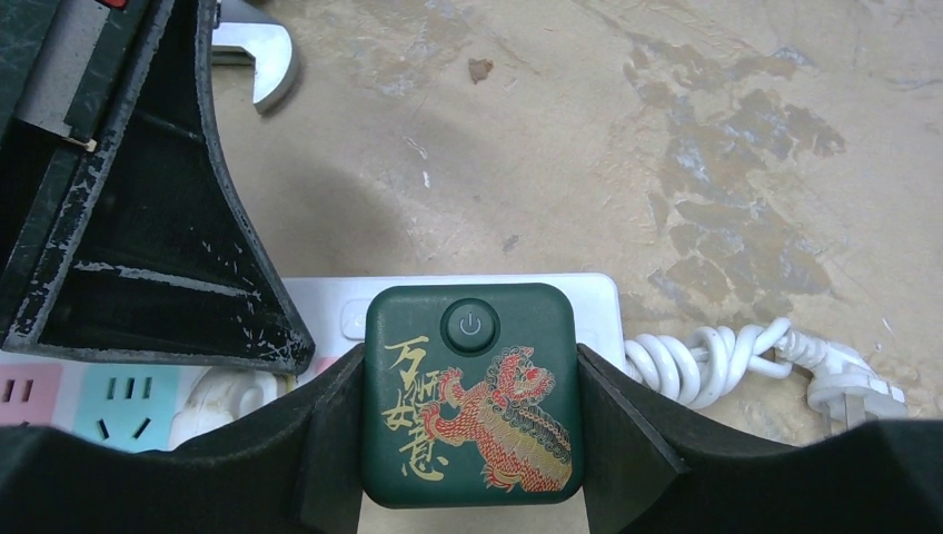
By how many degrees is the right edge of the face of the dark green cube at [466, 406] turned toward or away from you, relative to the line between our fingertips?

Away by 1°.

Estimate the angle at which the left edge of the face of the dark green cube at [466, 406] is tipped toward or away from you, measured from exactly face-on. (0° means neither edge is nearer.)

0°.

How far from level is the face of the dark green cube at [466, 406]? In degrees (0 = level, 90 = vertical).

3°.

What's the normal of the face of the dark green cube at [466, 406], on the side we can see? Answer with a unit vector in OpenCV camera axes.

[0.00, -0.36, -0.93]

